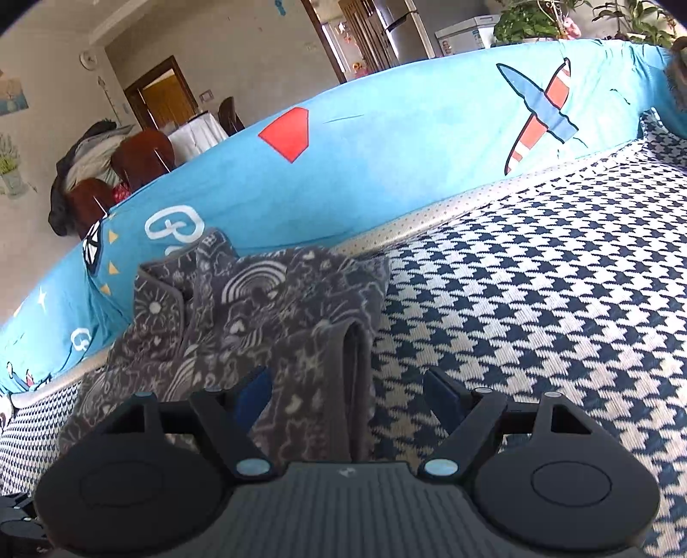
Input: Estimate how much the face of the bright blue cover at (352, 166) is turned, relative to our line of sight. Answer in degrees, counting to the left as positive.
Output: 0
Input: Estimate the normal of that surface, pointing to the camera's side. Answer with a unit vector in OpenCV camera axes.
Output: [-0.03, 0.25, -0.97]
